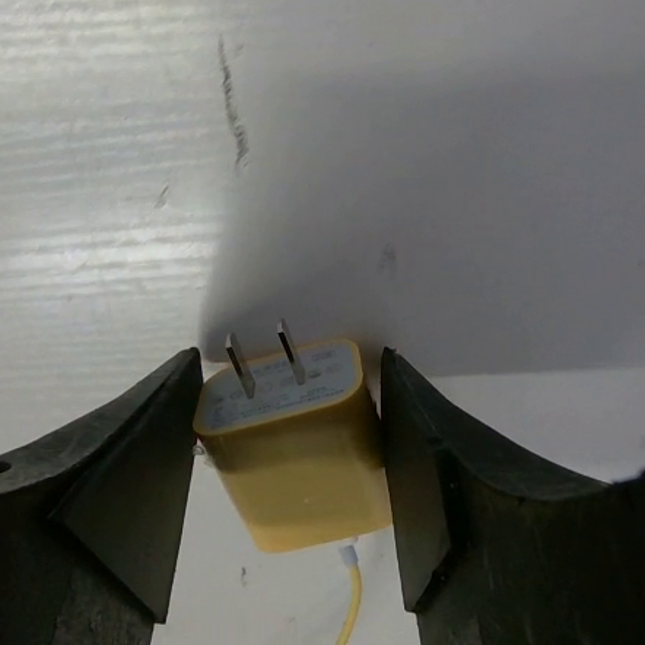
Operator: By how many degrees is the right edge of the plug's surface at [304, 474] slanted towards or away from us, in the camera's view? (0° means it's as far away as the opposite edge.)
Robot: Towards by 3 degrees
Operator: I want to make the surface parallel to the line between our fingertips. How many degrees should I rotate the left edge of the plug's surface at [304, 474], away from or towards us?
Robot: Turn it towards us by 1 degree
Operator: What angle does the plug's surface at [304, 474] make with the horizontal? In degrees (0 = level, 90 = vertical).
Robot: 5 degrees
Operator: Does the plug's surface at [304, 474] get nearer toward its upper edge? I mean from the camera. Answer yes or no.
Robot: Yes
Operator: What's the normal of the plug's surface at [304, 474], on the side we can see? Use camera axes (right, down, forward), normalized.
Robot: x=-0.01, y=0.49, z=-0.87
